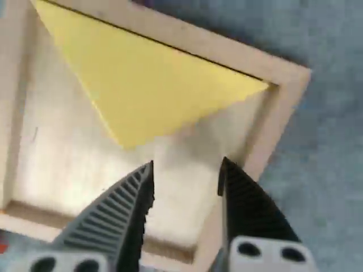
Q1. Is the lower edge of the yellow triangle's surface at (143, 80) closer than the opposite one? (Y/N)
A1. N

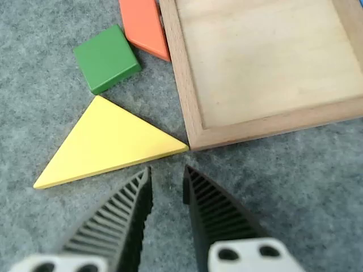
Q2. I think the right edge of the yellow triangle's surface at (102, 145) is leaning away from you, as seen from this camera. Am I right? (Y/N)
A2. N

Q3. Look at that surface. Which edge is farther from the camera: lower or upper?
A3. the upper edge

